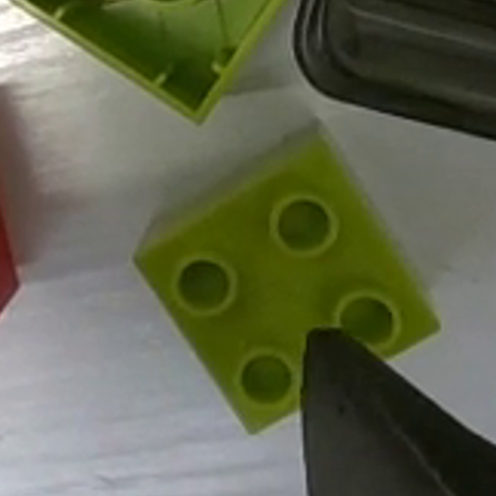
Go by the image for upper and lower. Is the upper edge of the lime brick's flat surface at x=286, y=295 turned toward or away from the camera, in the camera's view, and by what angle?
toward the camera by 12°
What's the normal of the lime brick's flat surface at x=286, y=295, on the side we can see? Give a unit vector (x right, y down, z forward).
x=-0.03, y=0.17, z=-0.99
